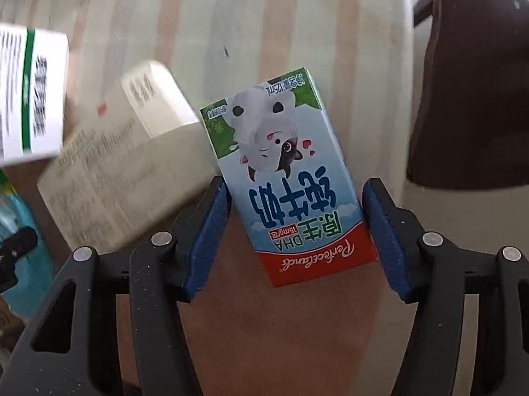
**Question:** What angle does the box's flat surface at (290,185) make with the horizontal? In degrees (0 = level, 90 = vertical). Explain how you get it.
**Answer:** Normal (right, down, forward): x=-0.12, y=0.23, z=-0.97
Up: x=-0.16, y=0.30, z=-0.94
Result: 4°

